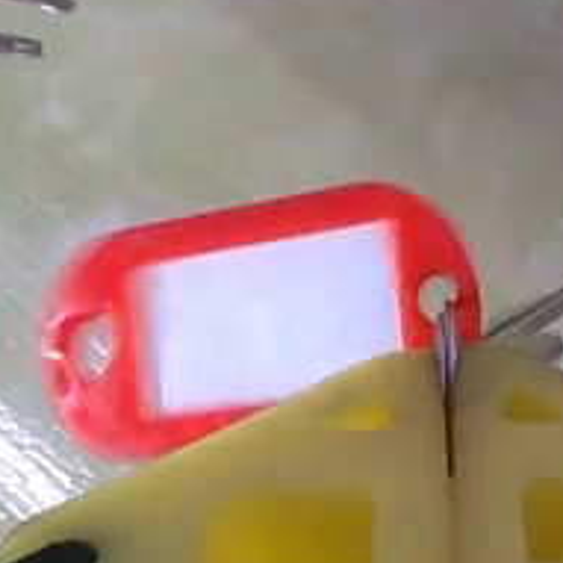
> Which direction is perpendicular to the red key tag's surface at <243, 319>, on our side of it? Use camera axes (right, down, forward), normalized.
x=-0.50, y=0.24, z=-0.83
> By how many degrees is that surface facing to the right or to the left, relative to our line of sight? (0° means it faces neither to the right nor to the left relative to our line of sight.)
33° left.
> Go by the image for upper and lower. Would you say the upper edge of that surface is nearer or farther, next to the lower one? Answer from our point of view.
Nearer.
